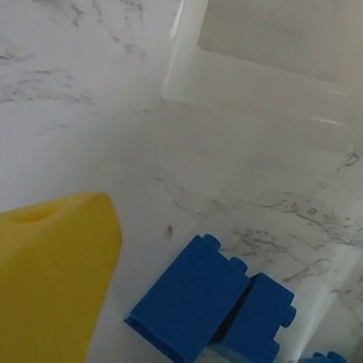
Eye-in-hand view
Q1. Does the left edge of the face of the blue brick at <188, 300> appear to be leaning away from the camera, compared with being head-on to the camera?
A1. No

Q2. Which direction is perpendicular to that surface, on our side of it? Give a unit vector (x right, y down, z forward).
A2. (0.17, -0.29, -0.94)

